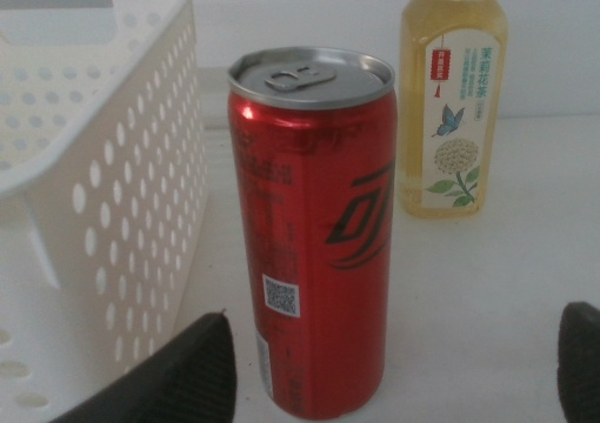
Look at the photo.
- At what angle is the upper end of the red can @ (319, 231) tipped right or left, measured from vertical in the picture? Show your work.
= Ends: upper (314, 47); lower (324, 418)
Result: Left by 1 degree
